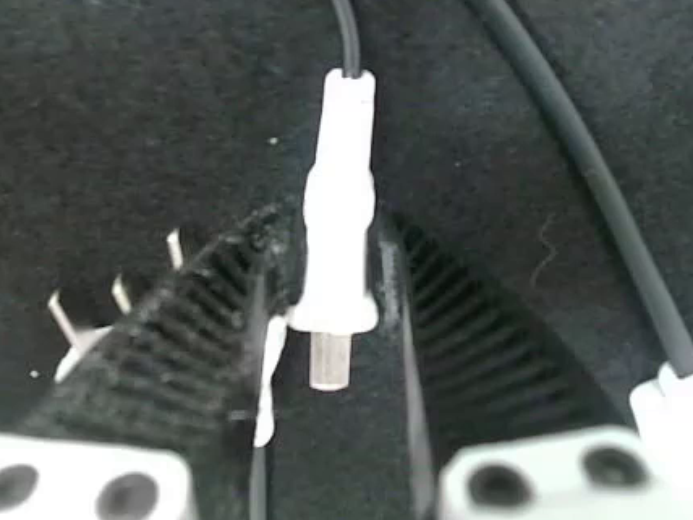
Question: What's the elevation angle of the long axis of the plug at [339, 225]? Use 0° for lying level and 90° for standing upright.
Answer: 22°

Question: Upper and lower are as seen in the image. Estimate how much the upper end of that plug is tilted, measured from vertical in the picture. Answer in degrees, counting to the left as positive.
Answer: -4

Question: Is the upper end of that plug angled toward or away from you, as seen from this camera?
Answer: Toward

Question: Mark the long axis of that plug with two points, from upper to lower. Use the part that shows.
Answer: [348, 70] and [329, 390]

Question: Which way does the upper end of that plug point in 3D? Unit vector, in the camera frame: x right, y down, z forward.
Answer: [0.06, -0.98, -0.21]

